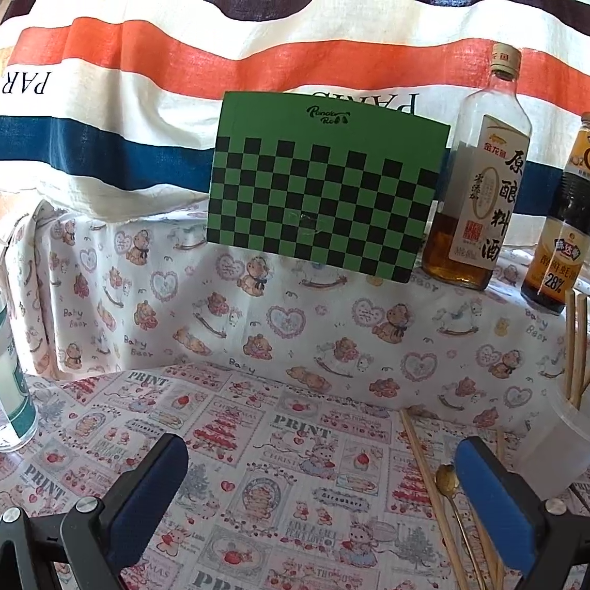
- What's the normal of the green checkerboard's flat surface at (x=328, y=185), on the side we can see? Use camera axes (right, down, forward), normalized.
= x=-0.23, y=0.39, z=-0.89
